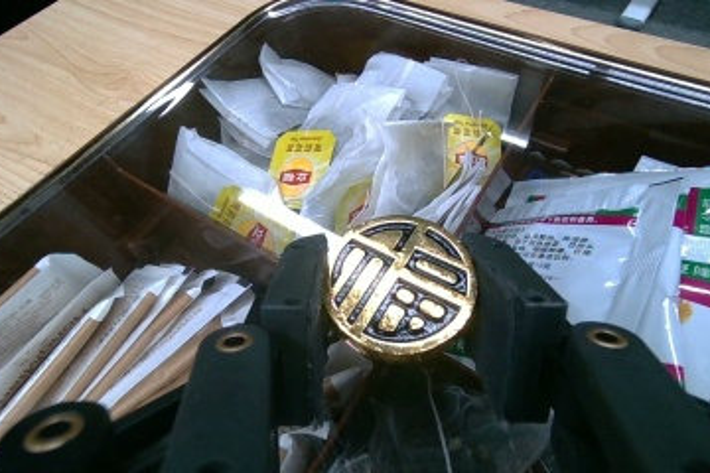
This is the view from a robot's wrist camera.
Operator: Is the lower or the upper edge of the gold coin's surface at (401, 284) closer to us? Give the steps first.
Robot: Normal (right, down, forward): x=-0.07, y=-0.51, z=-0.86
Result: lower
